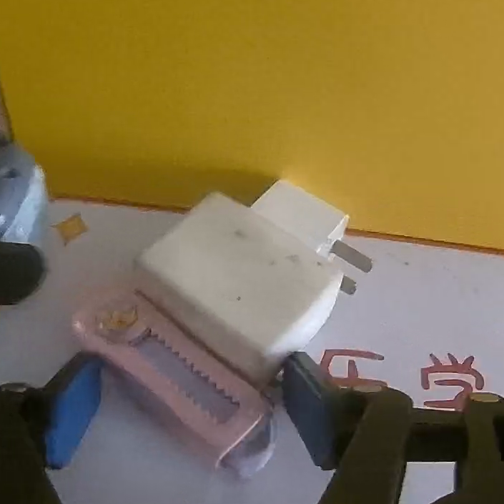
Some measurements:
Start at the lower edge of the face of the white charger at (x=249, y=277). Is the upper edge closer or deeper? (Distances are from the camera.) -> deeper
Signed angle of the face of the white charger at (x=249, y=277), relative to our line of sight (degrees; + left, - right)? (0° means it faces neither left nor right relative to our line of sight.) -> -5
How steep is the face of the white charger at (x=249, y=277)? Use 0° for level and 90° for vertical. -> 2°
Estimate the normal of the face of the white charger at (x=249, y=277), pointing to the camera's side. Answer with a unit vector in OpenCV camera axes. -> (0.08, -0.60, -0.80)
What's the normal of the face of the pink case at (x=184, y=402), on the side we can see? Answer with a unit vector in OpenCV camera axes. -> (0.02, -0.57, -0.82)
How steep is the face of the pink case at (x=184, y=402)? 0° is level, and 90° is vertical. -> 6°
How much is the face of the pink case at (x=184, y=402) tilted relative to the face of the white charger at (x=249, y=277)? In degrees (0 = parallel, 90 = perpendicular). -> 4°
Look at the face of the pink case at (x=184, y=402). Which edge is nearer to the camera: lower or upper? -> lower
